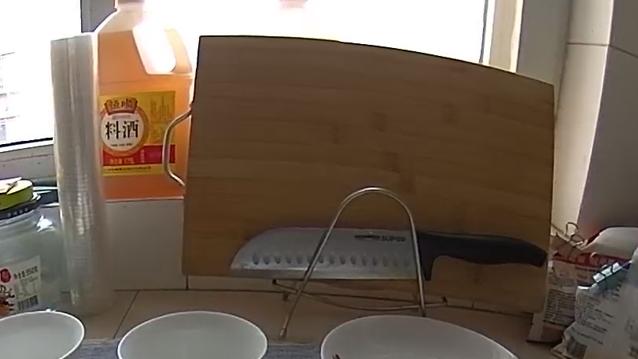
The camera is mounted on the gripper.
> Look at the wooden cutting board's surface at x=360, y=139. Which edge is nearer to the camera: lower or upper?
The lower edge.
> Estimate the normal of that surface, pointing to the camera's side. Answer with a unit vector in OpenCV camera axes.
x=0.07, y=-0.19, z=-0.98
